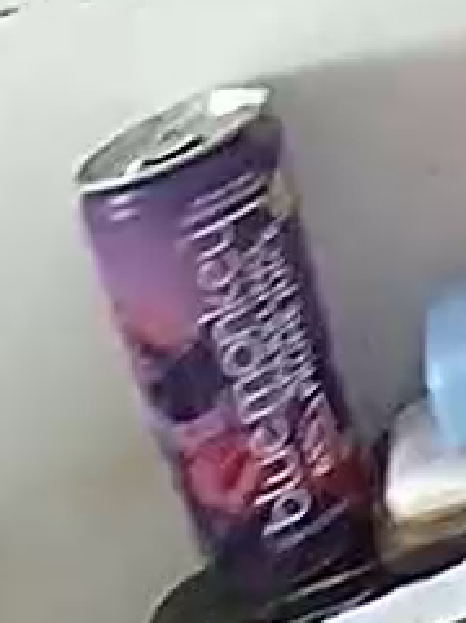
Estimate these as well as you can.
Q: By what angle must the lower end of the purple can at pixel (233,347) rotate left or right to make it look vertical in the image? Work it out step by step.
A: Ends: lower (321,580); upper (159,112)
Result: Turn it 19 deg left
